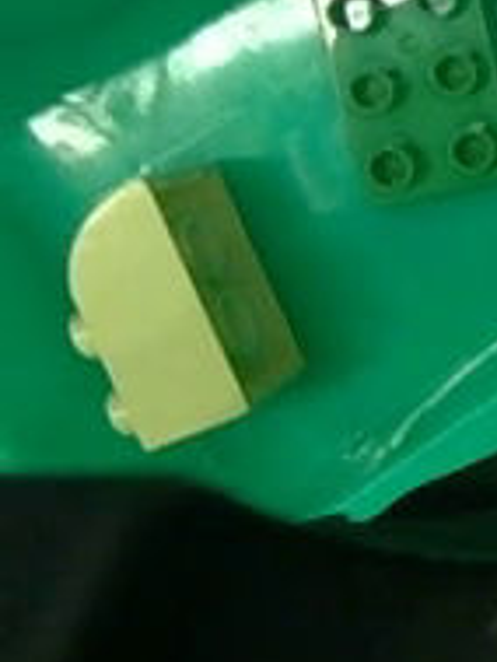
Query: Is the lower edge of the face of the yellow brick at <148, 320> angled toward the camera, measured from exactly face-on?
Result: No
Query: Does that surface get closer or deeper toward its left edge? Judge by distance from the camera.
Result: Deeper
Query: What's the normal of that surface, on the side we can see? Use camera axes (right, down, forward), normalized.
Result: x=-0.33, y=0.19, z=-0.93
